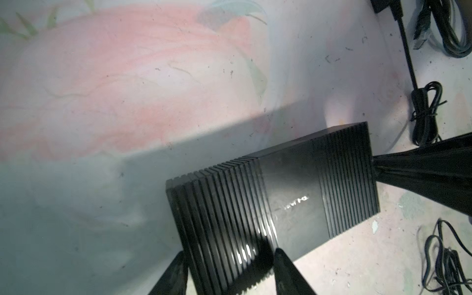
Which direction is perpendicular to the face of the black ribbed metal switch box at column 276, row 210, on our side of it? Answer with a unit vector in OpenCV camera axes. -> x=0.34, y=-0.09, z=-0.93
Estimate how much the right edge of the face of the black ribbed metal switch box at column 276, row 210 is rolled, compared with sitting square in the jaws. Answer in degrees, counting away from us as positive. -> 17
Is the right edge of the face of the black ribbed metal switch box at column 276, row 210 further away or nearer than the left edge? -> further away
